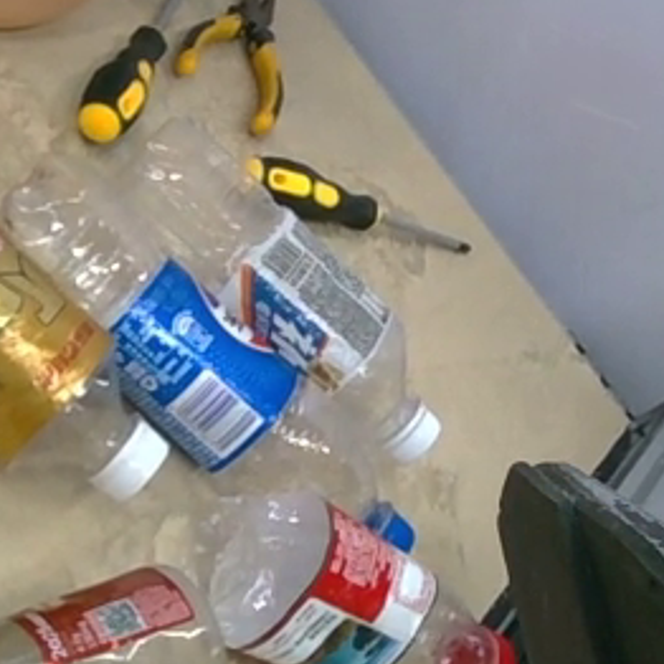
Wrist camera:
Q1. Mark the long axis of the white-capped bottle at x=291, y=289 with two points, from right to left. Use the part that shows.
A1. x=441, y=438 and x=142, y=141

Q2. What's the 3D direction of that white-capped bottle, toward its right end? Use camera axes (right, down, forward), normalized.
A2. (0.69, 0.69, 0.20)

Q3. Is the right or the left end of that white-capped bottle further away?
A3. The right end.

